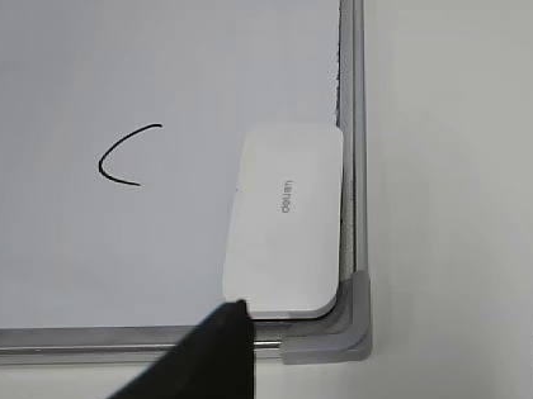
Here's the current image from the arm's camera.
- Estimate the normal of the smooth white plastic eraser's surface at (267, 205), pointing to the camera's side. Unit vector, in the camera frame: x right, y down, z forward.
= [-0.19, -0.64, -0.74]
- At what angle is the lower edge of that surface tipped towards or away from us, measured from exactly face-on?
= 40 degrees towards us
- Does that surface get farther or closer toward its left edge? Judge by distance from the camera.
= farther
